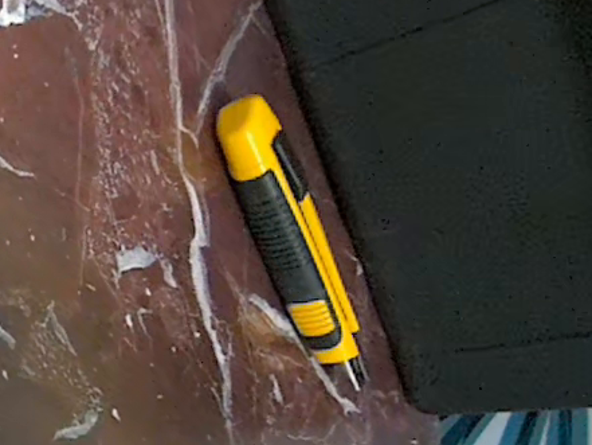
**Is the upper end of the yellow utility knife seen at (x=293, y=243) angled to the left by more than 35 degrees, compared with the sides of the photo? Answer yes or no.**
no

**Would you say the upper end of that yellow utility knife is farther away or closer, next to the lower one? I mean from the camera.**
closer

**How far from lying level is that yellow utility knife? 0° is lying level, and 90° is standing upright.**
1 degree

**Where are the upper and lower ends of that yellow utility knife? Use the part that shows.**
(x=236, y=101) and (x=352, y=389)

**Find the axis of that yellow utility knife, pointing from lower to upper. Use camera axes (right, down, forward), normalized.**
(-0.30, -0.82, -0.48)

